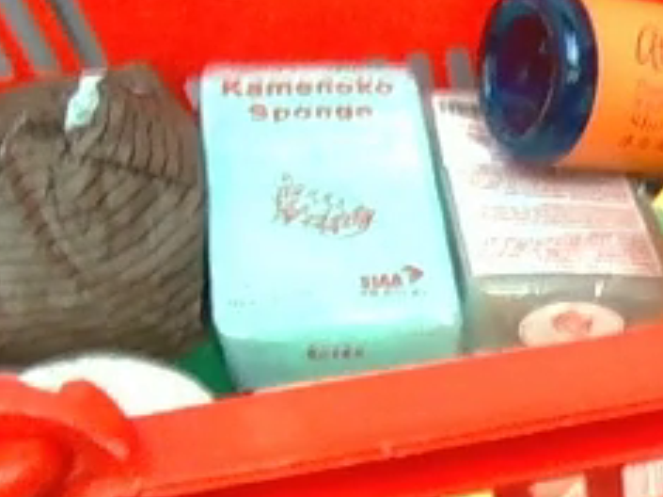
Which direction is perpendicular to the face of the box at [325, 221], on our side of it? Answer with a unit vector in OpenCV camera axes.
(-0.03, -0.66, -0.75)

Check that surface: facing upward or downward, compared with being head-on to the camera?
Up.

